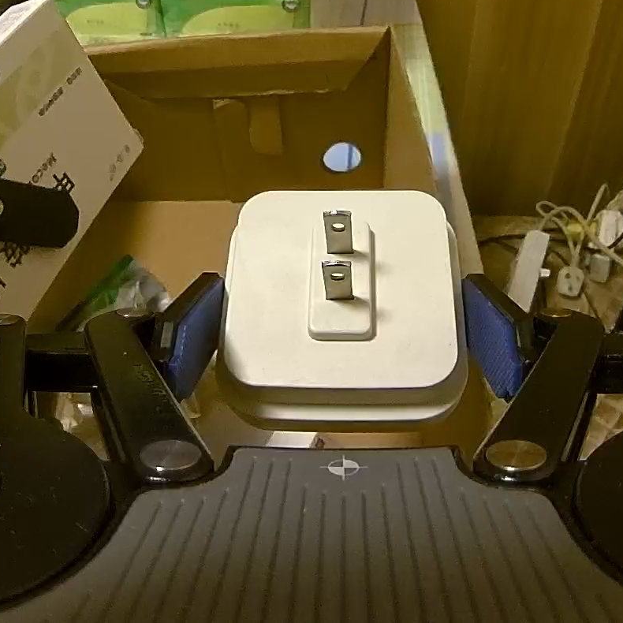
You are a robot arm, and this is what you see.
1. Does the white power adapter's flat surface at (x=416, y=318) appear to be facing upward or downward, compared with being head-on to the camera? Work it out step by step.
Normal (right, down, forward): (-0.07, -0.48, -0.87)
Result: up
